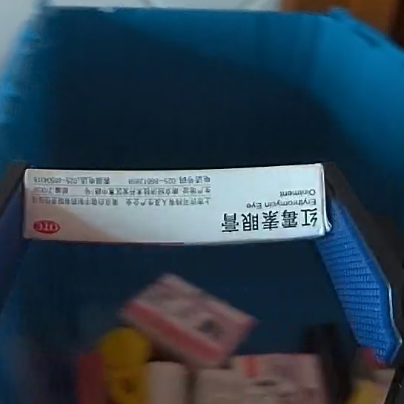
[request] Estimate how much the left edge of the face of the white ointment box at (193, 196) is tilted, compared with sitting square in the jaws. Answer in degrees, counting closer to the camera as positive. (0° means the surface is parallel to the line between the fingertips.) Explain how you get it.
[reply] Normal (right, down, forward): (0.04, -0.12, -0.99)
Line between the fingertips: (1.00, -0.01, 0.06)
Result: -1
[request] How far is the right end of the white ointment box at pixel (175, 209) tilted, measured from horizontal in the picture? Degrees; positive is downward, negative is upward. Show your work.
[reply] Ends: right (329, 207); left (22, 199)
Result: 1
